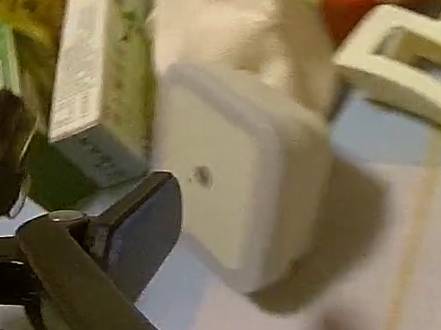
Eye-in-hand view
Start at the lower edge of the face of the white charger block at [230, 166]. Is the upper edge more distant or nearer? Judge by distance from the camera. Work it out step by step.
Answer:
Normal (right, down, forward): x=-0.73, y=0.18, z=-0.66
Result: Nearer
